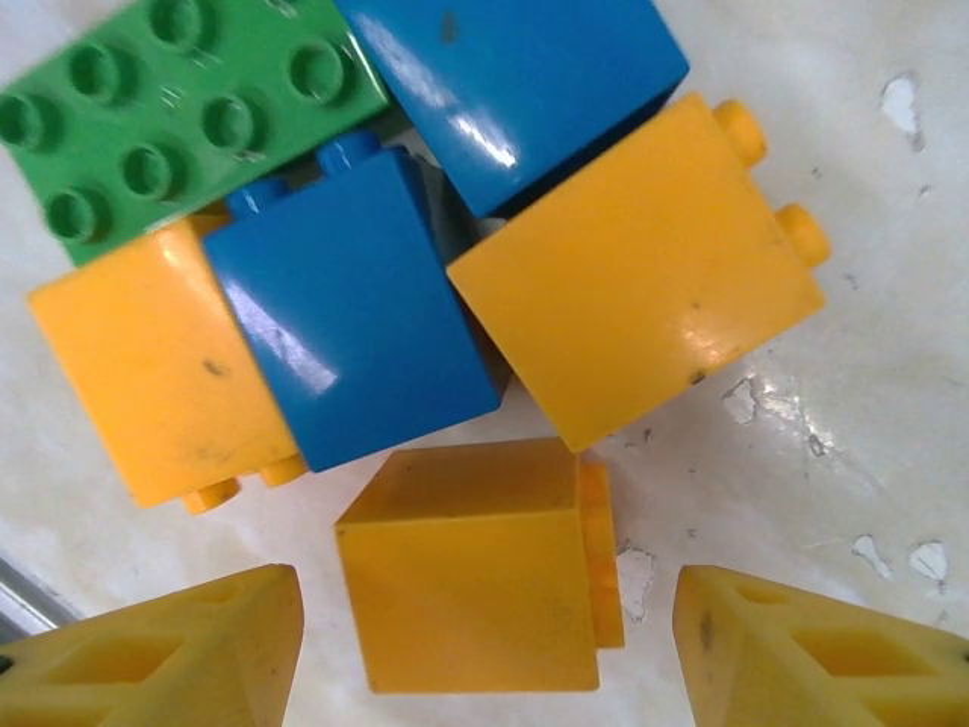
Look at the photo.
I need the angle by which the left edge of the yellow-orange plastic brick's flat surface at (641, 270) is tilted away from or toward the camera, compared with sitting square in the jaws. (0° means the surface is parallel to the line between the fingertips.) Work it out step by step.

Normal (right, down, forward): (-0.13, 0.20, -0.97)
Line between the fingertips: (1.00, 0.00, 0.00)
Result: 8 degrees away from the camera

